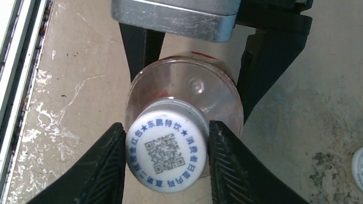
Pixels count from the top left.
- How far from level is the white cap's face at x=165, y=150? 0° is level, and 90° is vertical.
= 27 degrees
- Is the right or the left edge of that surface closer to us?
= right
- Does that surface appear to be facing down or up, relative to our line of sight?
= down
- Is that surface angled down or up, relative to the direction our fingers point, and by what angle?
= 26 degrees up
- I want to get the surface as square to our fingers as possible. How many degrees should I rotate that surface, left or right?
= turn it 11 degrees right
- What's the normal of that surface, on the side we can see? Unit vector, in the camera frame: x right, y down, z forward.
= (-0.12, 0.24, -0.96)
